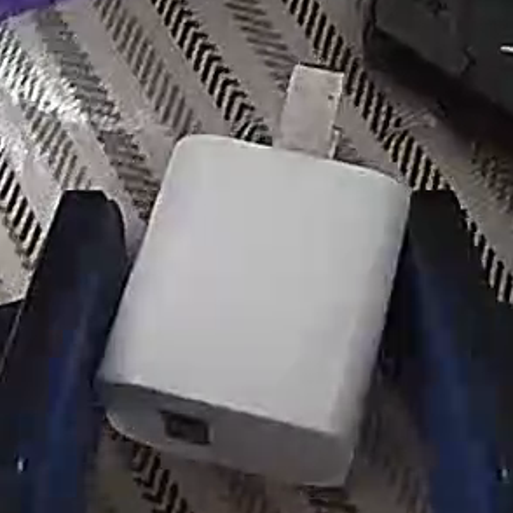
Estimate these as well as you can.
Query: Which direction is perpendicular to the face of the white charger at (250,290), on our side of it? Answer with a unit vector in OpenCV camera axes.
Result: [0.02, -0.31, -0.95]
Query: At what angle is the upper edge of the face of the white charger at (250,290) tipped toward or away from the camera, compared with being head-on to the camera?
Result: Away by 16 degrees
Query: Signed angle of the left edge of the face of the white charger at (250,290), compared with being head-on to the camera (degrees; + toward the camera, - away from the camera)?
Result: 1
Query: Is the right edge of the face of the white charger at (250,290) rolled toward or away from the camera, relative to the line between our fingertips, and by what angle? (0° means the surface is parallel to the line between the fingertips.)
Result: 0 degrees
